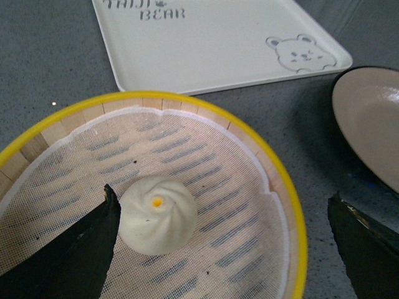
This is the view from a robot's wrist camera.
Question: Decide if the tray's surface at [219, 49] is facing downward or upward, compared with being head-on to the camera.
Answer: Upward

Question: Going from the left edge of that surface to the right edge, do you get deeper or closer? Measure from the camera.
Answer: Deeper

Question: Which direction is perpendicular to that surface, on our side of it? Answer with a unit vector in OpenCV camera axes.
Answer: [0.16, -0.58, -0.80]

